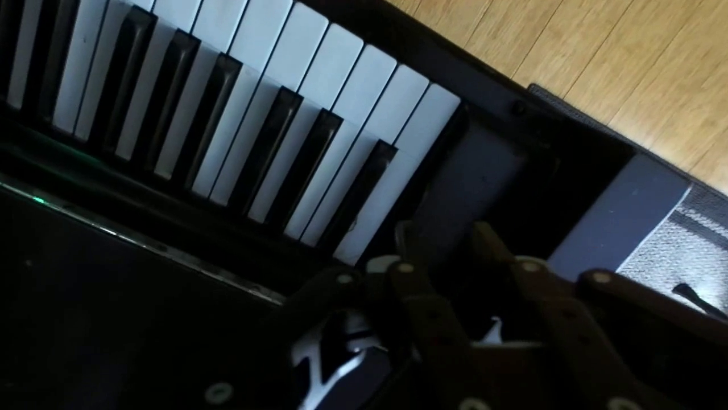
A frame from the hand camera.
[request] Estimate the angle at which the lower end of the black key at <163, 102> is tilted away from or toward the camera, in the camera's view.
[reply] 21° away from the camera
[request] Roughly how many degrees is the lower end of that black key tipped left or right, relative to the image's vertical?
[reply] 19° left
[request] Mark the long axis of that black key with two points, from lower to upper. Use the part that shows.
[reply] <140, 169> and <187, 33>
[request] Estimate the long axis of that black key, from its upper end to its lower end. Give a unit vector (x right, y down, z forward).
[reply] x=-0.48, y=0.80, z=0.36
